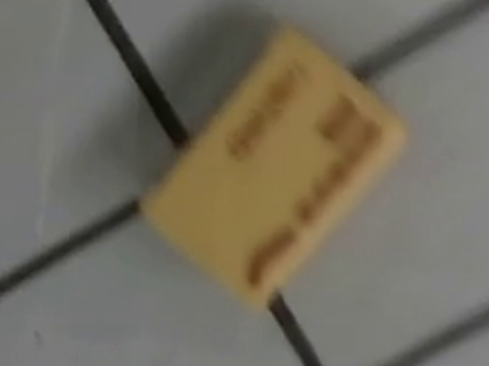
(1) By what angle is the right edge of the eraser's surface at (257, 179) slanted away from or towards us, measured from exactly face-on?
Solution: away from us by 6 deg
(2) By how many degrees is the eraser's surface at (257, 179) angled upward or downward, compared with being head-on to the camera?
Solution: downward by 6 deg
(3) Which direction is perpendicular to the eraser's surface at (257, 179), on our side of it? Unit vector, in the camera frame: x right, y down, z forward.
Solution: [0.10, 0.11, -0.99]
